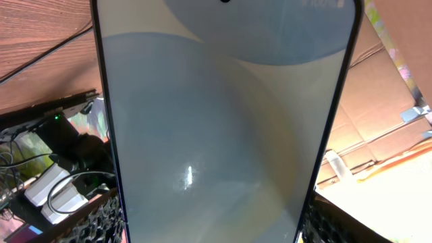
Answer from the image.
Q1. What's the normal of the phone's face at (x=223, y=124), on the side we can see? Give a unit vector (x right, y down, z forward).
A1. x=-0.01, y=0.32, z=-0.95

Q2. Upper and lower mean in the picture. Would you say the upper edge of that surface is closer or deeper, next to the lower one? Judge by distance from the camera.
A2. closer

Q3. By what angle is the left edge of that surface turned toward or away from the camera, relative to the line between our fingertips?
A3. 0°

